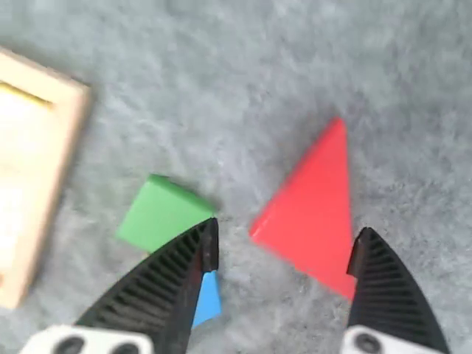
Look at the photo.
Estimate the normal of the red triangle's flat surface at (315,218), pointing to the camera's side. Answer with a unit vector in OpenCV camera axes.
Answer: x=0.04, y=0.37, z=-0.93
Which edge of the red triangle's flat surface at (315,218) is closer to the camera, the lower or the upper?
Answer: the upper edge
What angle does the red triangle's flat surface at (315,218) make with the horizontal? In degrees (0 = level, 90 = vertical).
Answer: 2 degrees
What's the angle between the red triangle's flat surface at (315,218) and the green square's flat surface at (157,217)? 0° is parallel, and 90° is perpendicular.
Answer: 2 degrees
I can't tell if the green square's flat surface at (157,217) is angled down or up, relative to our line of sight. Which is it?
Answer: down
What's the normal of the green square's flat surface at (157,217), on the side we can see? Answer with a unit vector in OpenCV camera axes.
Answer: x=0.01, y=0.38, z=-0.92
